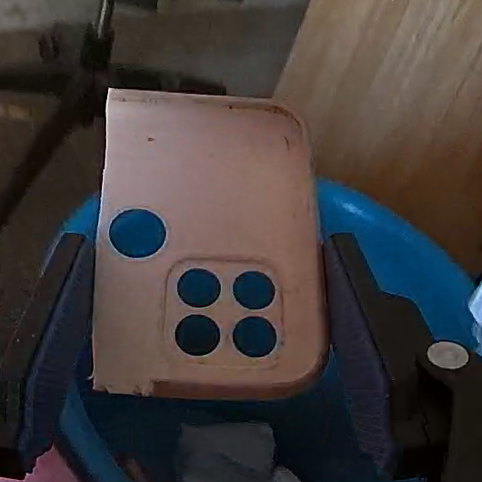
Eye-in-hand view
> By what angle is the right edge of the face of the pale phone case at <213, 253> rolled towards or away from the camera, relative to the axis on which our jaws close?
2° away from the camera
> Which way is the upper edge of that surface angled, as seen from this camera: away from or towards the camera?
away from the camera
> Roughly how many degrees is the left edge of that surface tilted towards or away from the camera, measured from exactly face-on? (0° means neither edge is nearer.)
4° towards the camera
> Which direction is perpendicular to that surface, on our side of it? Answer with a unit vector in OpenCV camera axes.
[0.11, -0.35, -0.93]
